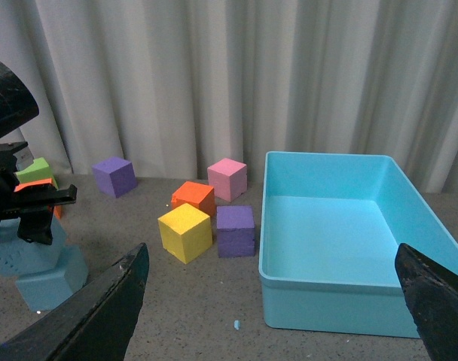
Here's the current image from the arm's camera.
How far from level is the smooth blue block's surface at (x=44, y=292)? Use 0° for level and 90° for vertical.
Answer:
86°
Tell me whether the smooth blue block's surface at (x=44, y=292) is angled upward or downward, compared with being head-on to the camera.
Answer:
Down
